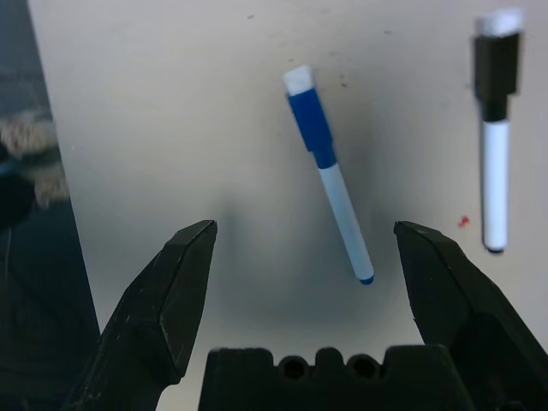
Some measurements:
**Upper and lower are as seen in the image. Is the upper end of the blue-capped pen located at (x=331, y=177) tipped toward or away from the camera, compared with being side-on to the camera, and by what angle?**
Toward by 28 deg.

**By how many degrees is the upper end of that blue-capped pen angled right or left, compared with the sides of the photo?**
Left by 19 deg.

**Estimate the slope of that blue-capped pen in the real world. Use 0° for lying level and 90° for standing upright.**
0 deg.

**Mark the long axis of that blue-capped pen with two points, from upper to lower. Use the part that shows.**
(x=293, y=70) and (x=369, y=284)

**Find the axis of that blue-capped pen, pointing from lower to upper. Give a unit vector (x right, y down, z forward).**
[-0.37, -0.82, -0.44]

